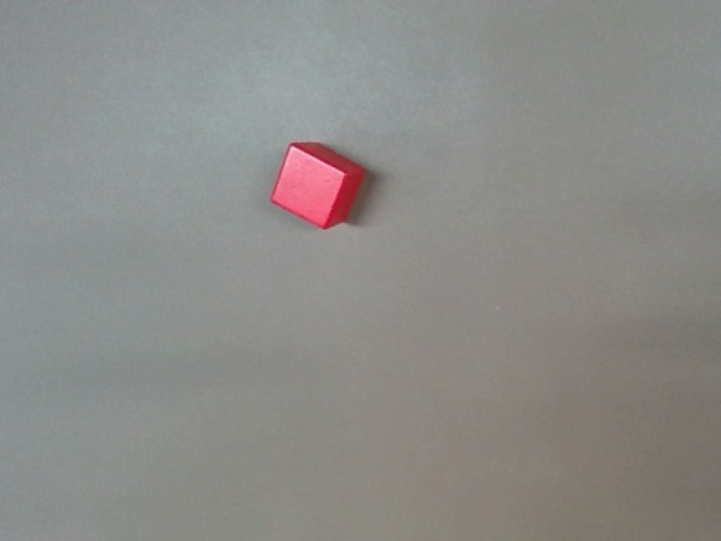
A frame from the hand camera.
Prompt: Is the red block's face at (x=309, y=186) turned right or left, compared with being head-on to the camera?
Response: Left

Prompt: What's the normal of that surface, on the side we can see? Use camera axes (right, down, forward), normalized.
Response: x=-0.29, y=0.20, z=-0.94

